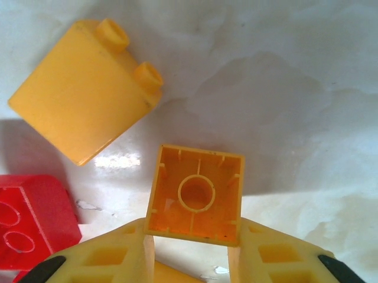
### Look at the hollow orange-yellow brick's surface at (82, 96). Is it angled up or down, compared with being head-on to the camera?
down

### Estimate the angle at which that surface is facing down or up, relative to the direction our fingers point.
down by 1 deg

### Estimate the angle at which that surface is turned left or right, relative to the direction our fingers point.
left by 4 deg

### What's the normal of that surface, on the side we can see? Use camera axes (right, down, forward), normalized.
[-0.07, 0.44, -0.89]

